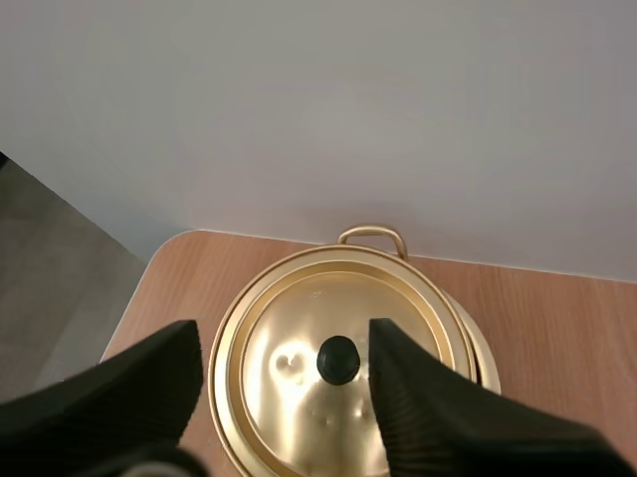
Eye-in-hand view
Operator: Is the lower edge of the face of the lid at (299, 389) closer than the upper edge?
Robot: yes
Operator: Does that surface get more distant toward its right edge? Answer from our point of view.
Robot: no
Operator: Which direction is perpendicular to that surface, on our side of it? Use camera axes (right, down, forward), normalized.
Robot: [-0.25, -0.48, -0.84]
